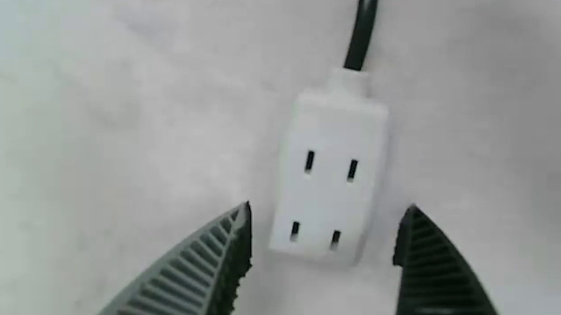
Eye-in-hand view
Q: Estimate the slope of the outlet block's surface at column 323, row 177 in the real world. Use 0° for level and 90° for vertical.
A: 7 degrees.
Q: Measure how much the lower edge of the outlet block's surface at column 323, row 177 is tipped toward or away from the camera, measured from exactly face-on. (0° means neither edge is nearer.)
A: 15 degrees away from the camera.
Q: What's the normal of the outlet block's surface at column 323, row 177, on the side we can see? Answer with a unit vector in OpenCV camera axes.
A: x=-0.13, y=0.21, z=-0.97
